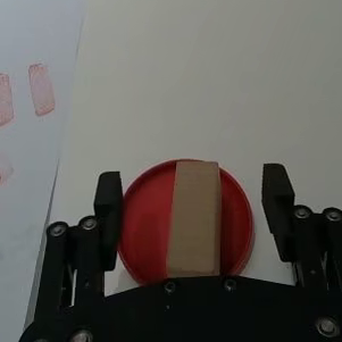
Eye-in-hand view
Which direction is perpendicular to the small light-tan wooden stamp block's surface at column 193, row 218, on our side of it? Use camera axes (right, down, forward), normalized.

(-0.11, -0.46, -0.88)

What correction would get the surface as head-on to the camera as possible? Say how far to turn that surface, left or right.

turn it right by 4°

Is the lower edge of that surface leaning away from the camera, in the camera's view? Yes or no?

no

